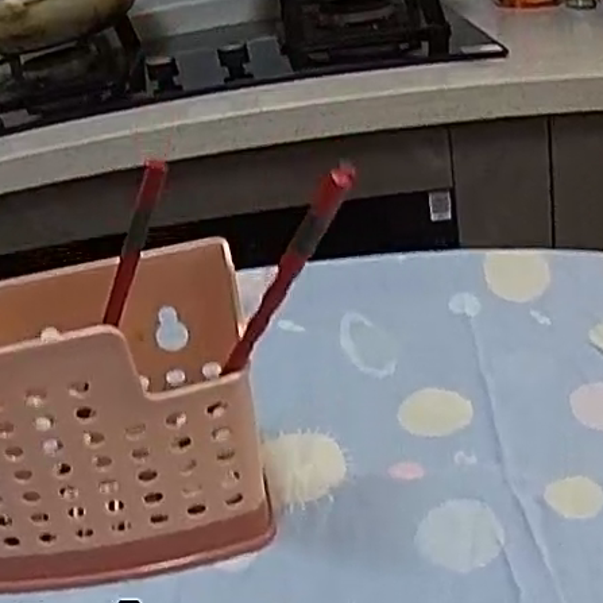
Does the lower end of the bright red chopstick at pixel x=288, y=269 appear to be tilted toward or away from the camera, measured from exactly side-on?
away from the camera
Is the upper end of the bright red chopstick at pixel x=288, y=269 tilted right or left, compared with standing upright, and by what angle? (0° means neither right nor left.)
right by 30°
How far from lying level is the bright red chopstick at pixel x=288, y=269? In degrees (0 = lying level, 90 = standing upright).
56°
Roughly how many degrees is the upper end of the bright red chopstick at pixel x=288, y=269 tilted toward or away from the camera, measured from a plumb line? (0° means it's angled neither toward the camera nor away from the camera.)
toward the camera by 20°
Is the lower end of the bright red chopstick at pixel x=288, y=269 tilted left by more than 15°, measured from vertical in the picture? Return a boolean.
true
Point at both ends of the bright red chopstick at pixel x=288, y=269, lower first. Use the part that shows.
x=226, y=376 and x=349, y=162
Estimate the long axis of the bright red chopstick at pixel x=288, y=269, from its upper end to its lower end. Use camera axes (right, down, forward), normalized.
[-0.40, 0.64, 0.66]
